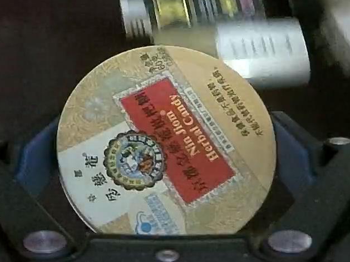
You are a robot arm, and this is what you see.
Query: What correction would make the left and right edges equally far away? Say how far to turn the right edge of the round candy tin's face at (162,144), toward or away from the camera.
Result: Turn it 4° toward the camera.
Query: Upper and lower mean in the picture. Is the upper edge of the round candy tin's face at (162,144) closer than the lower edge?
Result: No.
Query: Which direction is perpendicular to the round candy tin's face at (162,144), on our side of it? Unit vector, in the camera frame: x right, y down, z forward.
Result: (0.10, -0.34, -0.94)
